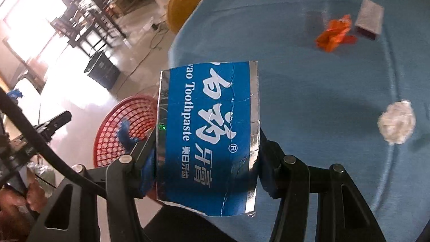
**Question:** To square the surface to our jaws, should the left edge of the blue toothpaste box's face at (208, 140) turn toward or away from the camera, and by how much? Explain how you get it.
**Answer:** Normal (right, down, forward): (-0.01, -0.12, -0.99)
Line between the fingertips: (1.00, 0.00, 0.06)
Result: turn it 4 degrees toward the camera

